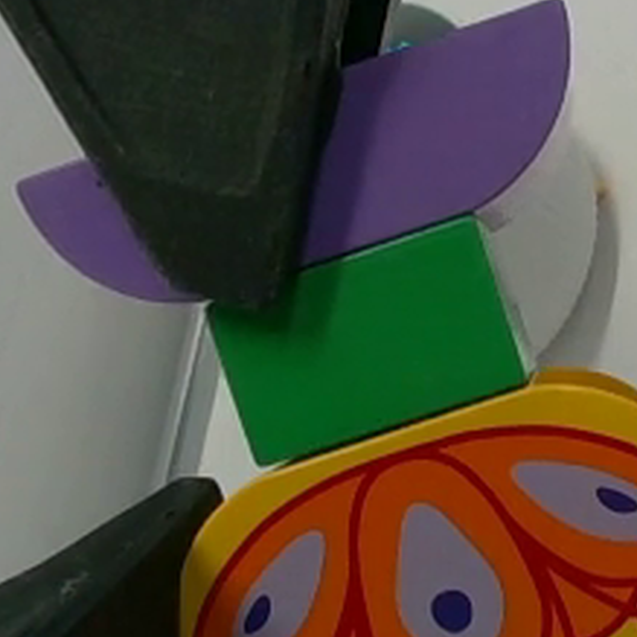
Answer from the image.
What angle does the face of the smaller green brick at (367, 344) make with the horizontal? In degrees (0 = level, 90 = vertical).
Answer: 35 degrees
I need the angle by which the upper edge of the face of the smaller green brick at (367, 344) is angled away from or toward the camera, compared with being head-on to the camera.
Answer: away from the camera by 1 degree
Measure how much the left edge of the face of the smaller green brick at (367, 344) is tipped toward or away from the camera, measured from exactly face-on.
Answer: away from the camera by 11 degrees
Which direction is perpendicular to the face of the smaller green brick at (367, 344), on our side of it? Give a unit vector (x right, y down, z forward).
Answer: (-0.23, -0.04, -0.97)
